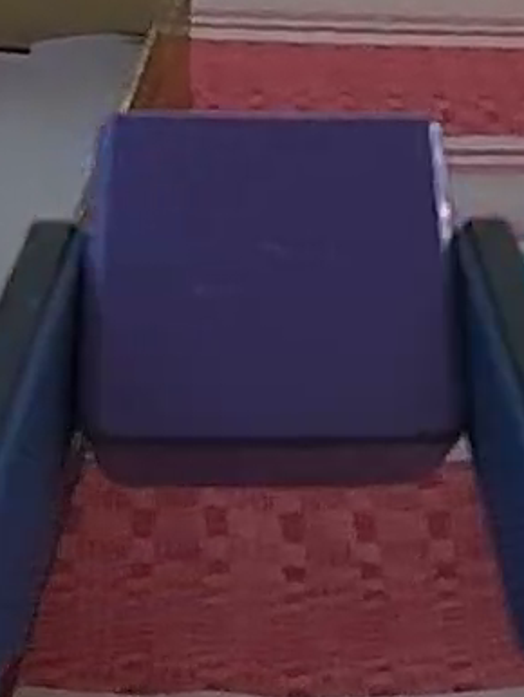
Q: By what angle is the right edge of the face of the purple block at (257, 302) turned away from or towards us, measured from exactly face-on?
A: 0°
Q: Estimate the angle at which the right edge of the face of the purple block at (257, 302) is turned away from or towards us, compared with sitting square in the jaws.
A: 0°
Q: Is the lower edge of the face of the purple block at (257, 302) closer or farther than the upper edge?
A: Closer
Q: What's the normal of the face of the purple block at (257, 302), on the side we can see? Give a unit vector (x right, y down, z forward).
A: (0.01, -0.34, -0.94)
